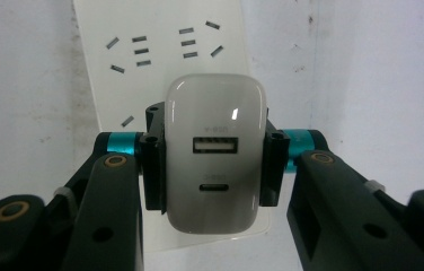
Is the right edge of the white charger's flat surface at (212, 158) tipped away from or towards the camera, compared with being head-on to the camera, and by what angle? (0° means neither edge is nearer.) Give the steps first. Normal (right, down, forward): x=0.07, y=0.16, z=-0.98
Result: Away by 4°.
